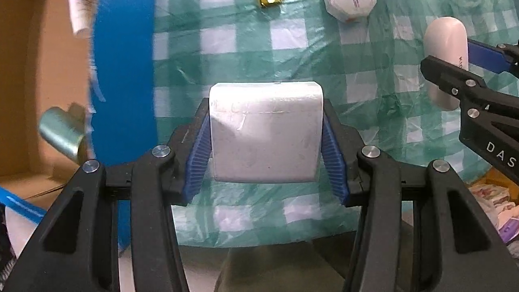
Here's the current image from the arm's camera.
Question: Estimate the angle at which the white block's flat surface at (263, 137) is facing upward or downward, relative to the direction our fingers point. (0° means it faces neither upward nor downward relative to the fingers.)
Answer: 20 deg upward

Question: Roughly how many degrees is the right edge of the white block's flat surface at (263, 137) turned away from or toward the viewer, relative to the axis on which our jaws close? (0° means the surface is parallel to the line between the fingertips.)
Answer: 1 deg toward the viewer

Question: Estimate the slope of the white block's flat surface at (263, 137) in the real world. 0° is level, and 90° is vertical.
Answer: 11 deg

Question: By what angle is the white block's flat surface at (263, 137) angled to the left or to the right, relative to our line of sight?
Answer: 0 deg

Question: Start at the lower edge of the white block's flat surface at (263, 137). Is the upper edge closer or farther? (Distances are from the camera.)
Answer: closer

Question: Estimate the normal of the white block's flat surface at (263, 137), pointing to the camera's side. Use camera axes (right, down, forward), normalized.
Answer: [-0.02, 0.34, -0.94]

